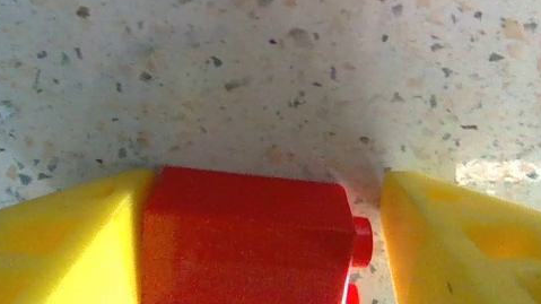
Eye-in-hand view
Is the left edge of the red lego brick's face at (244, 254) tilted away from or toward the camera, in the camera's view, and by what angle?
5 deg away from the camera
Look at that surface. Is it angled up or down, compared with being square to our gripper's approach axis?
up
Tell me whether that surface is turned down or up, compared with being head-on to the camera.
down
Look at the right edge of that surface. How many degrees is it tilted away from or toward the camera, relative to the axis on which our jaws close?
1 deg toward the camera
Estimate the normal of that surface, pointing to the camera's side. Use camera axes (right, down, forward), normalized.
x=-0.01, y=0.47, z=-0.88
